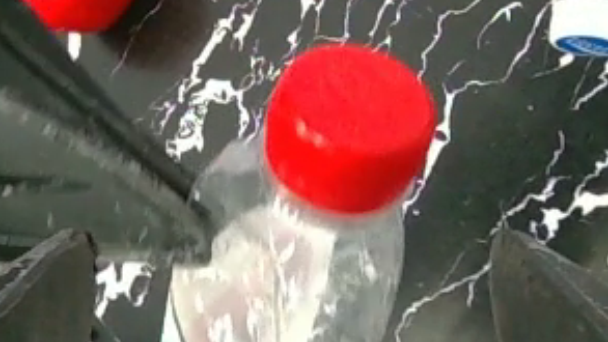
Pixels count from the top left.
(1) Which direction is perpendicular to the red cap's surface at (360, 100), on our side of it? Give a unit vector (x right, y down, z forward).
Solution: [0.18, -0.62, -0.76]
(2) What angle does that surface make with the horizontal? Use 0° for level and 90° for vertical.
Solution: 49 deg
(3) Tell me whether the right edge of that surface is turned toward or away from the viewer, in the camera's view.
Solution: Away from the viewer
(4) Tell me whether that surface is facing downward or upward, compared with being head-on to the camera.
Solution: Upward
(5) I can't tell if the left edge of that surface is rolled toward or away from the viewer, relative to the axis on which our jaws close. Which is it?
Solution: Toward the viewer
